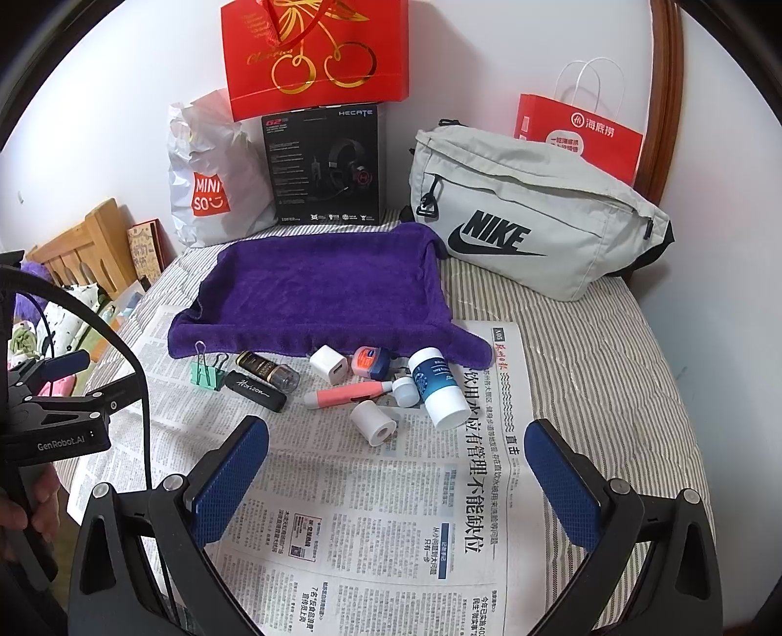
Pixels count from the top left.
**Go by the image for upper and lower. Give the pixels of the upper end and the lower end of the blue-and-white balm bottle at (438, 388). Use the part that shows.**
(421, 349) and (455, 427)

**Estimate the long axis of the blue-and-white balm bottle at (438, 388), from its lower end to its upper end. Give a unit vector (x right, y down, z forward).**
[-0.28, -0.68, 0.68]

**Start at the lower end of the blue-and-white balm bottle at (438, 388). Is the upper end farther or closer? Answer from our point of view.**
farther

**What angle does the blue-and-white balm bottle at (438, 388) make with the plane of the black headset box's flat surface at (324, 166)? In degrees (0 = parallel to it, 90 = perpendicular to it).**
67°

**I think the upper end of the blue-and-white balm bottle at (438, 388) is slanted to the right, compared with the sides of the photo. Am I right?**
no

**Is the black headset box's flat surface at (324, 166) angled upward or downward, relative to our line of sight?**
downward

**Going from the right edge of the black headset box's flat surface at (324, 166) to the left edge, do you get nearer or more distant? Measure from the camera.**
more distant

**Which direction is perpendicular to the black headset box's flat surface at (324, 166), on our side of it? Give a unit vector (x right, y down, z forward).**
[-0.12, 0.70, -0.70]

